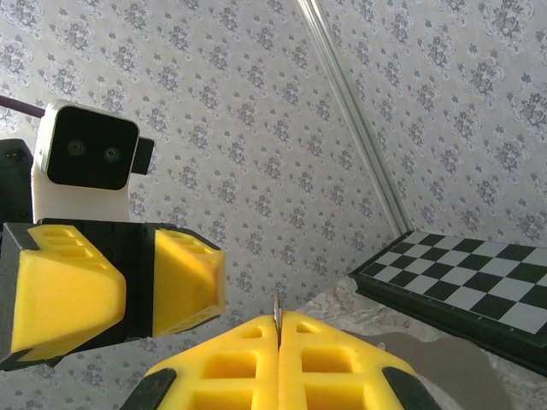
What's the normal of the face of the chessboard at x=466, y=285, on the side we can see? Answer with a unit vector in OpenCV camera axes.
(-0.44, -0.87, -0.19)
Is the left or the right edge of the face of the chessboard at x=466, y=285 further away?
Left
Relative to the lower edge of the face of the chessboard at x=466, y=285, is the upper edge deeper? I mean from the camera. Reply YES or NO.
YES
